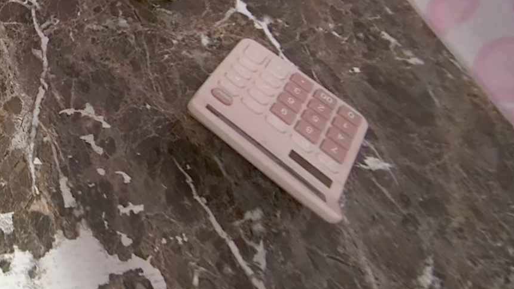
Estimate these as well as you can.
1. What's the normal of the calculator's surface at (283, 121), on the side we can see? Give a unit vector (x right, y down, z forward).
(0.61, -0.52, -0.60)
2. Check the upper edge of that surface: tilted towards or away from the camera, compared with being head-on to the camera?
Away from the camera
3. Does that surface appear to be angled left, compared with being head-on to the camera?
No
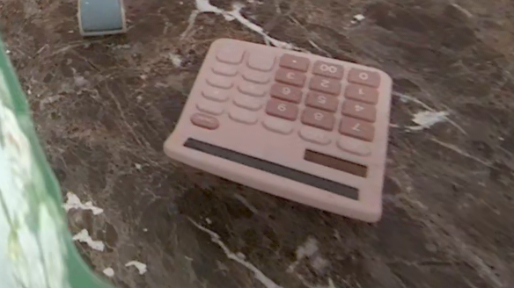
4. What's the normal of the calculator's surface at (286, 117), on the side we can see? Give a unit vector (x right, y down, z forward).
(0.11, -0.70, -0.71)
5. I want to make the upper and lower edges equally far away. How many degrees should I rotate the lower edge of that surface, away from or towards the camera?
Turn it away from the camera by 47 degrees
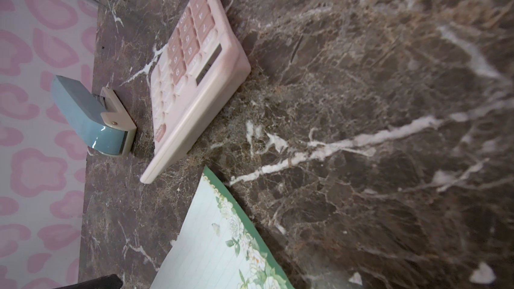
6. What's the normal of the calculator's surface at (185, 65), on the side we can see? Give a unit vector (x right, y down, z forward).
(-0.71, -0.27, -0.65)
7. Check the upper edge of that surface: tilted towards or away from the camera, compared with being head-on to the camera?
Away from the camera
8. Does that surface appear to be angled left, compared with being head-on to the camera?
Yes
